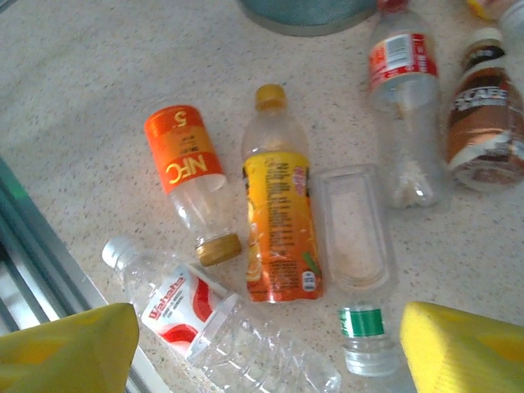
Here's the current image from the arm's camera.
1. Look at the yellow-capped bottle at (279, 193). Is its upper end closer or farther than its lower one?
Farther
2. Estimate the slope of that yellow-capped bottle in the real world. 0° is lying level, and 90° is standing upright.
5 degrees
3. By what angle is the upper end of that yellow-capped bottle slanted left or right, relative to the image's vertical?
5 degrees left
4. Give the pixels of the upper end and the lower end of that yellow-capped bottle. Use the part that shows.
(269, 84) and (288, 301)
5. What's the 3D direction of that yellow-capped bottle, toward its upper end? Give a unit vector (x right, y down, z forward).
[-0.06, -0.92, 0.38]
